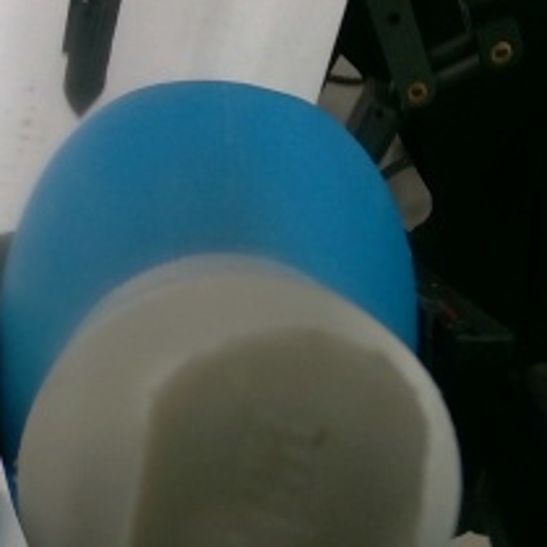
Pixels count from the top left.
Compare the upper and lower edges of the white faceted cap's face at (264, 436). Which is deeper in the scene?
lower
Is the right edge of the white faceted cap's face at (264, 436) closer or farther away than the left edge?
farther away
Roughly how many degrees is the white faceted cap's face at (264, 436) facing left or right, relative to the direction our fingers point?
right by 1°
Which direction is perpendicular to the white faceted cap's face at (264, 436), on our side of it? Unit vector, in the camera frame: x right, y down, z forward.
x=0.27, y=0.11, z=-0.96
